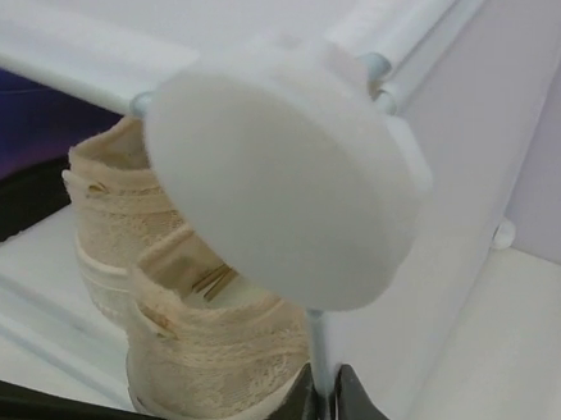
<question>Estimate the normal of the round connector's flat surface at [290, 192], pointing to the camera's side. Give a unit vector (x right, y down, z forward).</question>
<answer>(-0.35, 0.49, -0.80)</answer>
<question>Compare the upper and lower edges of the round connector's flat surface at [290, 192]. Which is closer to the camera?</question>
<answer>Upper.</answer>
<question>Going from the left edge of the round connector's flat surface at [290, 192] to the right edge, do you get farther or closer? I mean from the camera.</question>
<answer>Closer.</answer>
